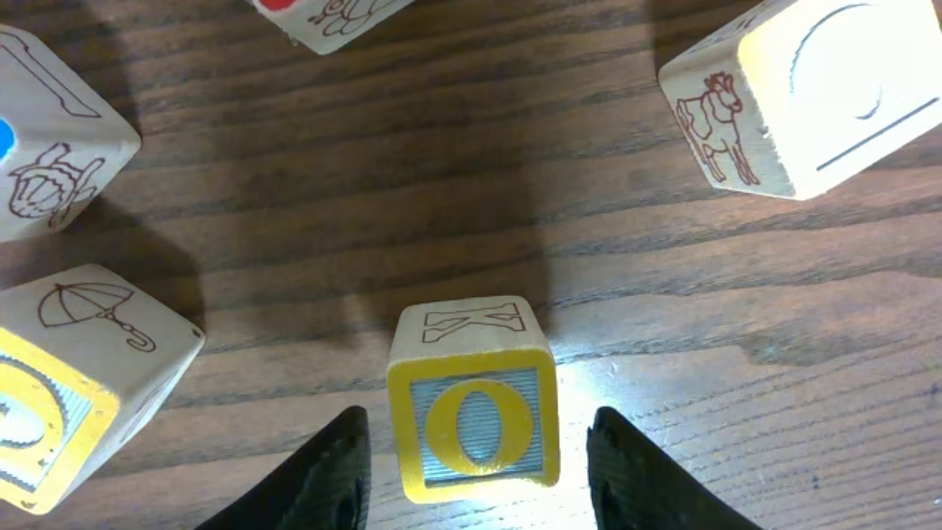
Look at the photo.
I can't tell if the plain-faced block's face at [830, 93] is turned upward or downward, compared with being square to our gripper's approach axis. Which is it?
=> up
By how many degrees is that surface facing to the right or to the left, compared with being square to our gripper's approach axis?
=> right by 2°
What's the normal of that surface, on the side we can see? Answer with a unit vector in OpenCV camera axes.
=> x=0.02, y=0.28, z=-0.96
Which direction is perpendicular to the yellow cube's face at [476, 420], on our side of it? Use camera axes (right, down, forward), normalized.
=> x=0.02, y=0.21, z=-0.98
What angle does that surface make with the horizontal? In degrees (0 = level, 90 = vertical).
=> 2°
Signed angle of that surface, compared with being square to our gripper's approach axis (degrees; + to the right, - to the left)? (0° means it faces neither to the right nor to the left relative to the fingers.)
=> 2
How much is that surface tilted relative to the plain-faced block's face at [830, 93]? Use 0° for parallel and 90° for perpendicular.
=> 4°
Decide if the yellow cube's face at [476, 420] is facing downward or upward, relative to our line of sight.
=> down
